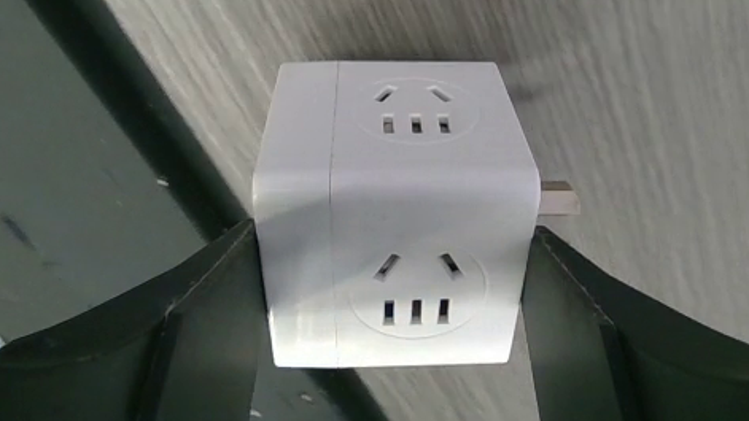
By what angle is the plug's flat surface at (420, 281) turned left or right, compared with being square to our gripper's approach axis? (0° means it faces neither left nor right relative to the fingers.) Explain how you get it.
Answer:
Normal (right, down, forward): (0.03, 0.58, -0.81)
Fingers: (0.04, -0.82, 0.57)
Result: 5° right
